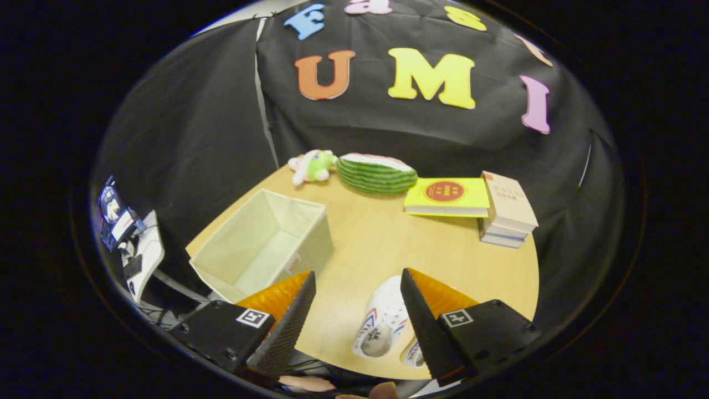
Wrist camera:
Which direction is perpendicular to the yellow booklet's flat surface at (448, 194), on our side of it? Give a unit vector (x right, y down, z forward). x=-0.34, y=-0.77, z=-0.53
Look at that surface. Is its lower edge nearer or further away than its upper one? nearer
